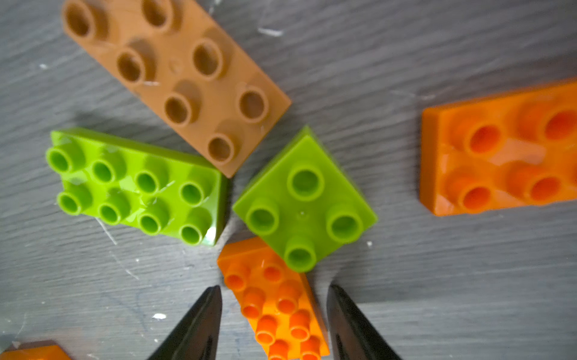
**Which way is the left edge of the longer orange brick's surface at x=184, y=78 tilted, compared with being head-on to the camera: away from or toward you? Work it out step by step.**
Normal (right, down, forward): (-0.15, 0.35, -0.92)
Result: Away from me

